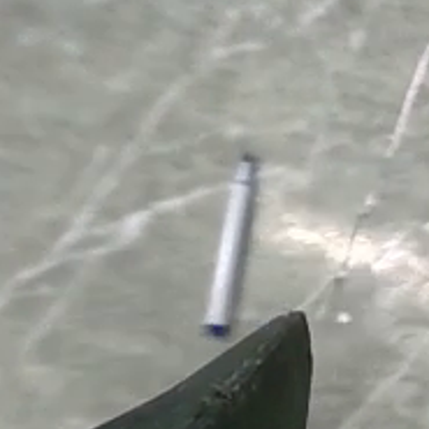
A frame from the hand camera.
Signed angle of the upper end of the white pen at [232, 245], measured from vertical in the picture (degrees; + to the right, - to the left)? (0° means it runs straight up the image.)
11
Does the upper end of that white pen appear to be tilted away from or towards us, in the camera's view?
Away.
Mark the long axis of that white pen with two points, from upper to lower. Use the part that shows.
[249, 156] and [215, 336]
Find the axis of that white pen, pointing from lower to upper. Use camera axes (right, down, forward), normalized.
(0.18, -0.96, 0.22)
